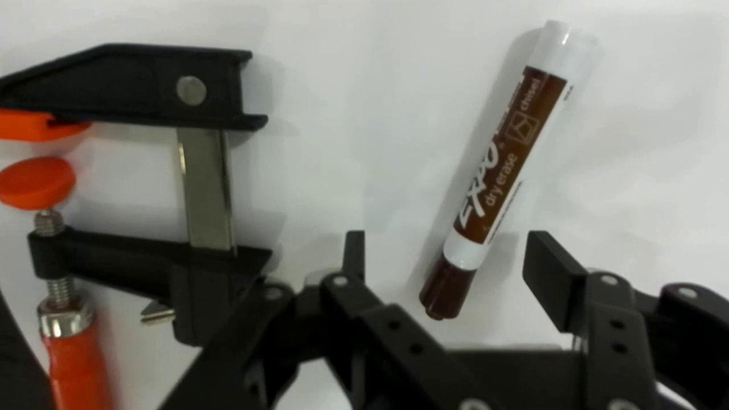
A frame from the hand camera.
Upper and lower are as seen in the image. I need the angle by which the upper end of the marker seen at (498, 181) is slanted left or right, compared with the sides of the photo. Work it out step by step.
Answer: Ends: upper (574, 25); lower (431, 317)
Result: Right by 26°.
